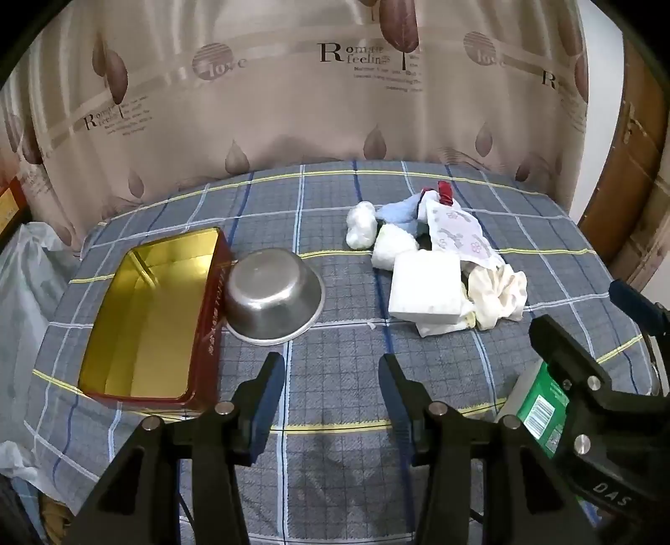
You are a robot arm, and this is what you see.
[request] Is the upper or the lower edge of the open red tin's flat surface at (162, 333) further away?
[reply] upper
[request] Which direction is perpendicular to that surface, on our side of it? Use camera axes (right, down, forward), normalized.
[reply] (-0.01, -0.67, -0.74)
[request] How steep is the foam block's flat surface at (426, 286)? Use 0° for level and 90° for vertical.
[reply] 20°
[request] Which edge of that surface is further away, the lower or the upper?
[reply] upper
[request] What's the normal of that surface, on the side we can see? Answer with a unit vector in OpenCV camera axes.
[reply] (-0.31, -0.50, -0.81)
